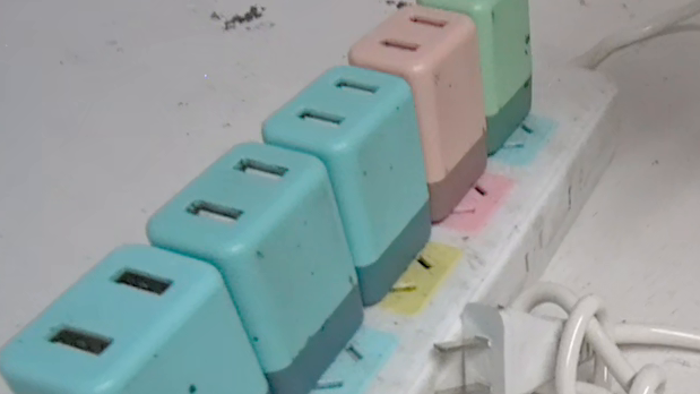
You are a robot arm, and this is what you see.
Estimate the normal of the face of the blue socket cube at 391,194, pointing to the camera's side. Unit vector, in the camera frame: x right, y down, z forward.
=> x=0.84, y=0.14, z=-0.53
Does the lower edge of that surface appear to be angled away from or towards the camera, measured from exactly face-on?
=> away from the camera
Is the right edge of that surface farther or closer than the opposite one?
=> farther
